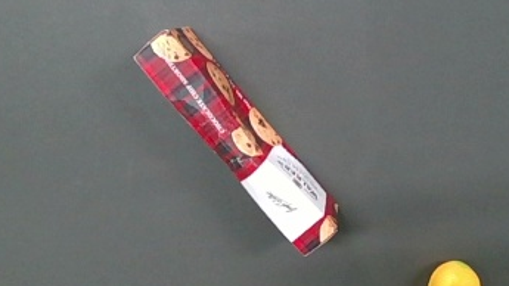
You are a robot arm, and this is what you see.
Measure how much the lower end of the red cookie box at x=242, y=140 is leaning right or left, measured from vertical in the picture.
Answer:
Right by 40 degrees.
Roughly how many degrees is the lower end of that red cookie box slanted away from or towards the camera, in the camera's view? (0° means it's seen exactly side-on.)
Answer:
Away from the camera by 2 degrees.
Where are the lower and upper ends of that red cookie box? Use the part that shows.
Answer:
x=327, y=241 and x=155, y=36
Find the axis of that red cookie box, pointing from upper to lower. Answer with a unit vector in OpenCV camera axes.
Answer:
x=0.64, y=0.77, z=0.04
